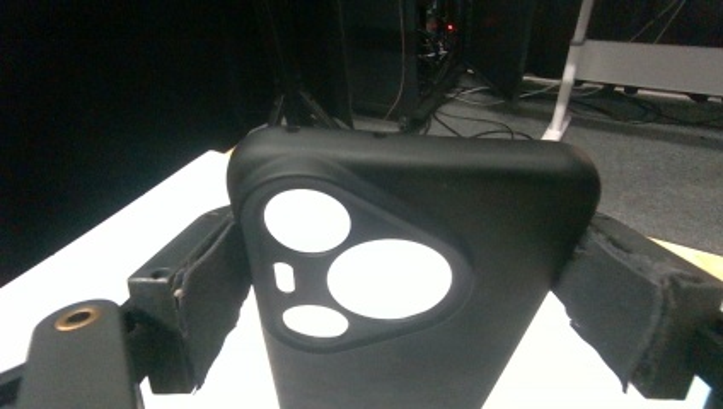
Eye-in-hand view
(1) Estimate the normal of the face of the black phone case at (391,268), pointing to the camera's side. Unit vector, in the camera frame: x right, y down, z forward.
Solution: [0.00, 0.51, -0.86]
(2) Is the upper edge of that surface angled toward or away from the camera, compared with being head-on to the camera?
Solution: Toward.
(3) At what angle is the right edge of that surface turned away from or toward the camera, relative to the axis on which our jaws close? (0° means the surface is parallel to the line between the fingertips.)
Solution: 0°.
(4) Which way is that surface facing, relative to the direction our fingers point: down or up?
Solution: Down.
